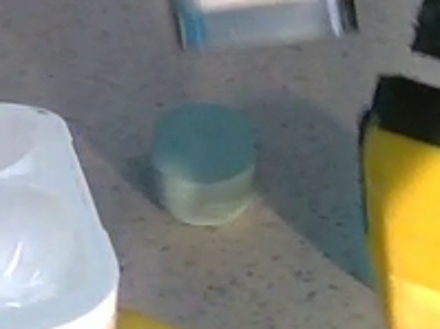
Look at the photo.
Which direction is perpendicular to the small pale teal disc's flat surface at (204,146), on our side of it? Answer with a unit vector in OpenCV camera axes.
x=0.02, y=-0.79, z=-0.61
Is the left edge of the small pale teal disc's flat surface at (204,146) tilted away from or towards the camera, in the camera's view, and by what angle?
Towards by 1 degree.
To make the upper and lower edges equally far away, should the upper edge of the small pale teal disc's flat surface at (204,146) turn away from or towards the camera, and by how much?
Turn it towards the camera by 54 degrees.
